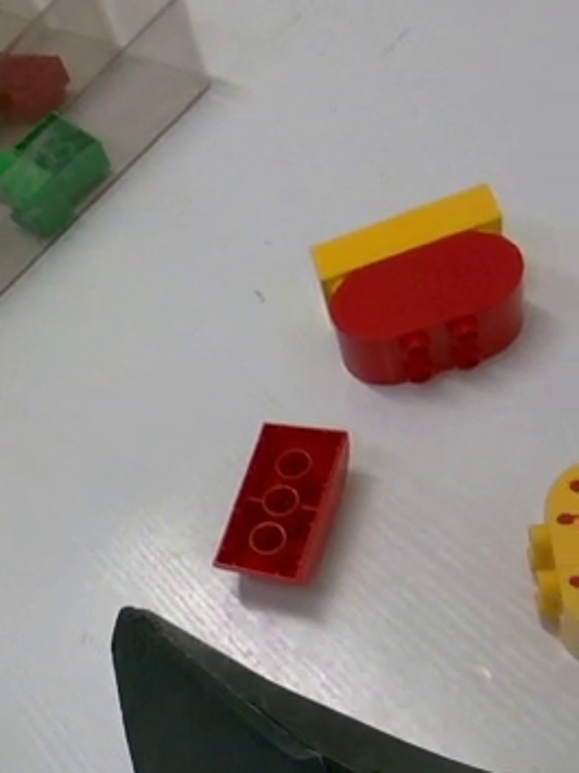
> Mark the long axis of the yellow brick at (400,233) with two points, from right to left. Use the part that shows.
(496,198) and (314,265)
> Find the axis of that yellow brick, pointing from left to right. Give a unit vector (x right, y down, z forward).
(0.95, -0.30, -0.01)
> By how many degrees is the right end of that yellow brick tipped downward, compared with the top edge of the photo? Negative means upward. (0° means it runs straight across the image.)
-20
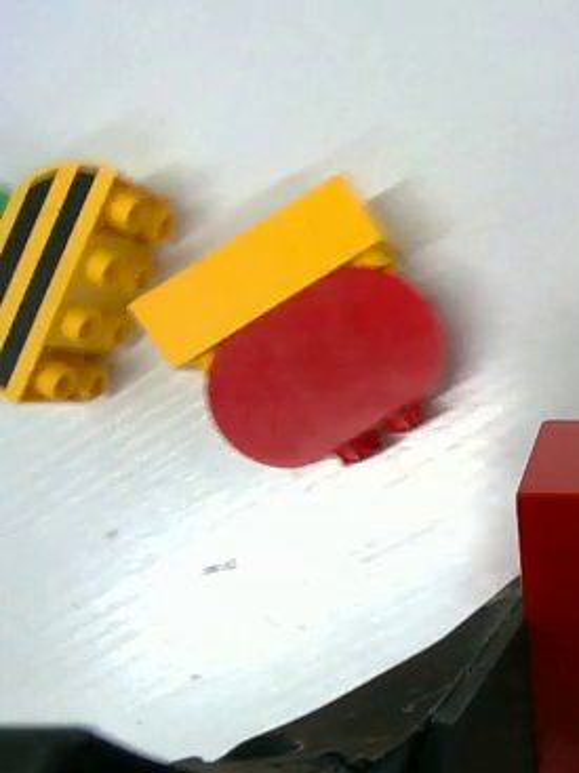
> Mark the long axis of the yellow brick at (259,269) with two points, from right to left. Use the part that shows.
(365,205) and (148,338)
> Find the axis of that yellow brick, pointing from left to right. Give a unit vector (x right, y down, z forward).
(0.80, -0.55, -0.23)
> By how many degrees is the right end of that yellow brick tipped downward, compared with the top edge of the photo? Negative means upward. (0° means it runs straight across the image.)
-31
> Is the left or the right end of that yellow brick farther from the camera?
The left end.
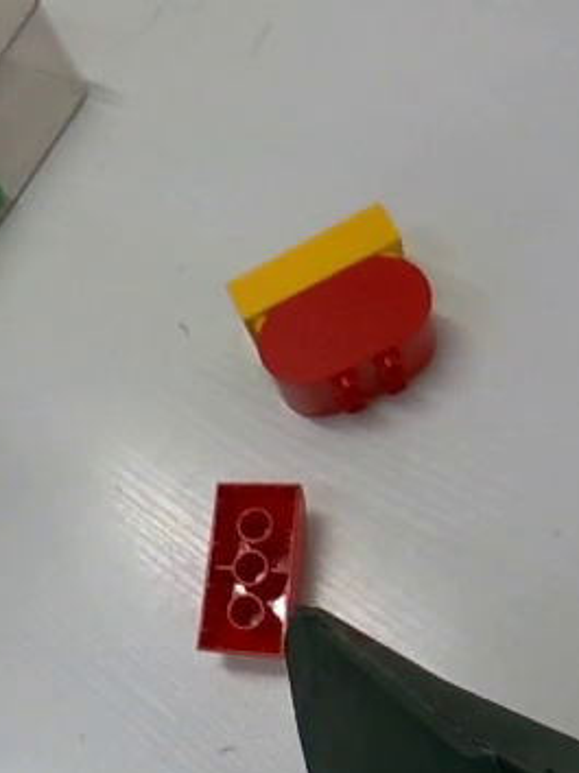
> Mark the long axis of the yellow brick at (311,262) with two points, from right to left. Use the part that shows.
(392,219) and (235,303)
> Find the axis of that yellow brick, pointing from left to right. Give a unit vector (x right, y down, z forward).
(0.89, -0.45, 0.00)
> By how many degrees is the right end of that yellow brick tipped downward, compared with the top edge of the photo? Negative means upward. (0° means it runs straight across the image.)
-28
